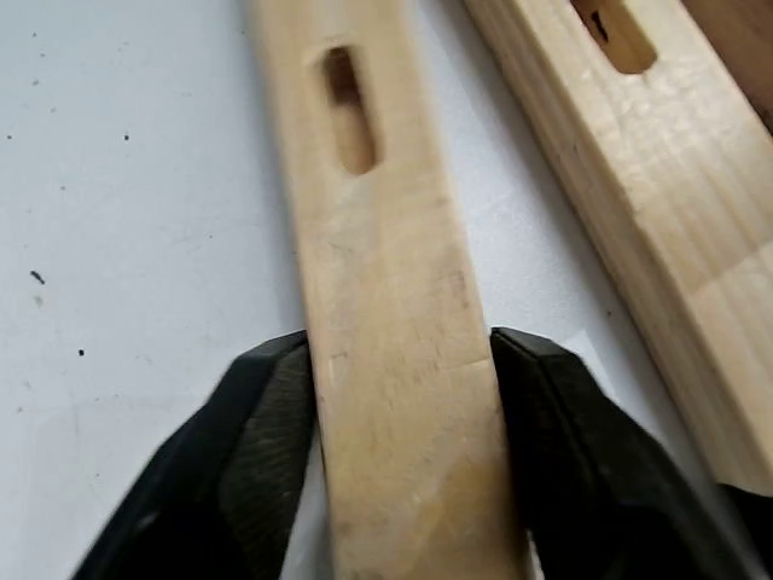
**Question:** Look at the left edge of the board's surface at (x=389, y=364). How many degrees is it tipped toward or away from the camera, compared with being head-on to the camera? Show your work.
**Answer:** Normal (right, down, forward): [-0.10, -0.26, -0.96]
Result: 5 deg away

